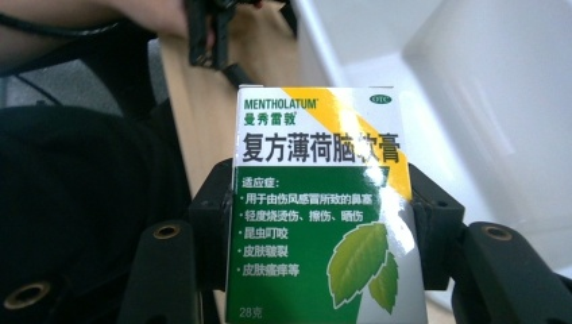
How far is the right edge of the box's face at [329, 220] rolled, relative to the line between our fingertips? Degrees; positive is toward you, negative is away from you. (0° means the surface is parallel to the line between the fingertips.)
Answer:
1
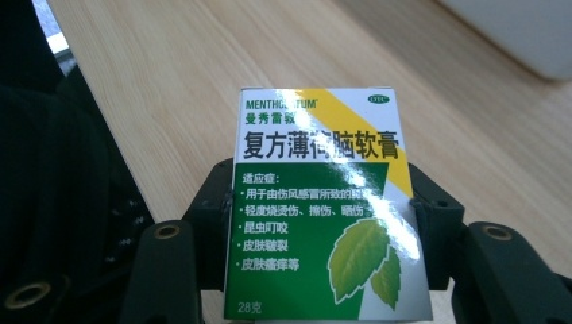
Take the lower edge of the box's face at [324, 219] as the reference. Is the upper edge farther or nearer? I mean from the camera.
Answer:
farther
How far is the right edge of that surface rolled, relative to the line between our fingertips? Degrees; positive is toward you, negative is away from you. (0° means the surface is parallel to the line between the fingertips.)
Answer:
1
